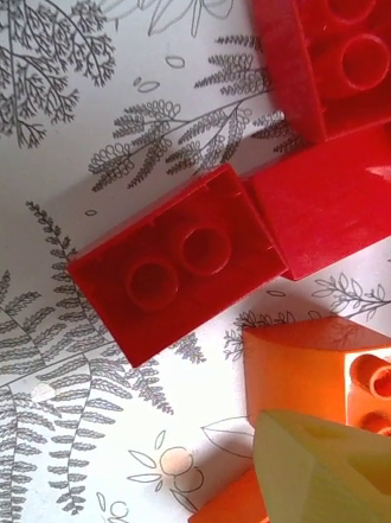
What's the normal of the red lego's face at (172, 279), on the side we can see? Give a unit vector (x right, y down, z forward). (0.24, 0.07, -0.97)
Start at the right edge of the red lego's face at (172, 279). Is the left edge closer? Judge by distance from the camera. Yep
